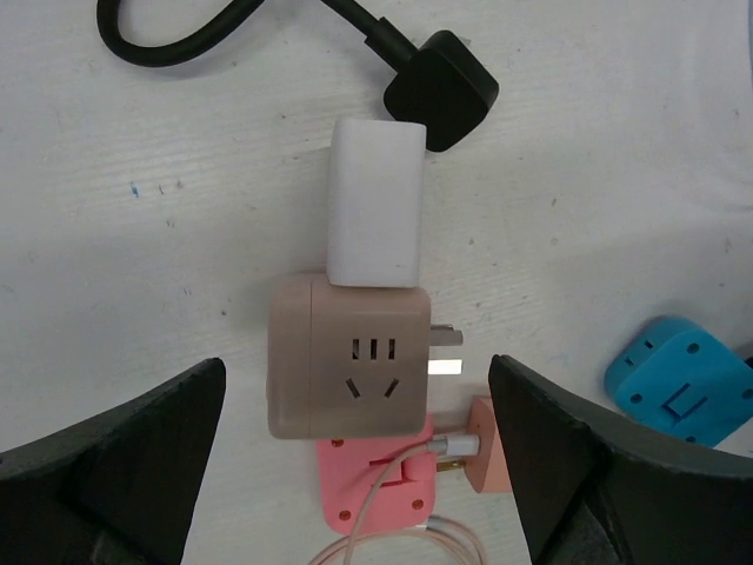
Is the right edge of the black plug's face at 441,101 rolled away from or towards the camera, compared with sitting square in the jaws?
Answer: towards
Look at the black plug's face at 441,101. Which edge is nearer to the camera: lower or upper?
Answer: upper
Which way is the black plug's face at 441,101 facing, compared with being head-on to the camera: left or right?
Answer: left
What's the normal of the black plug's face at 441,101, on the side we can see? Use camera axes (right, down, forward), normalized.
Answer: [-0.39, 0.68, -0.62]
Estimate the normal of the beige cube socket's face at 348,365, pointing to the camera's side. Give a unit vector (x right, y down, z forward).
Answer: [0.11, 0.14, -0.98]
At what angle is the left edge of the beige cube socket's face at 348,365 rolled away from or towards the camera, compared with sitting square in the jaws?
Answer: 7° towards
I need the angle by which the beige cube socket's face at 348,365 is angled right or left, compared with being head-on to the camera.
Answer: 3° right
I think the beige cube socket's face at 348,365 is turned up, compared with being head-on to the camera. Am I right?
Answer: no
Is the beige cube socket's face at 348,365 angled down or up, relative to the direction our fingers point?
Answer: up
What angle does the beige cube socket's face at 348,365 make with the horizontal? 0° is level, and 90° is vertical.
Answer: 3°
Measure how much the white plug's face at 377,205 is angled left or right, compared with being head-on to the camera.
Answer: 7° right
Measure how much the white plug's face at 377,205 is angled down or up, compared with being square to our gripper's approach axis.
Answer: 40° up
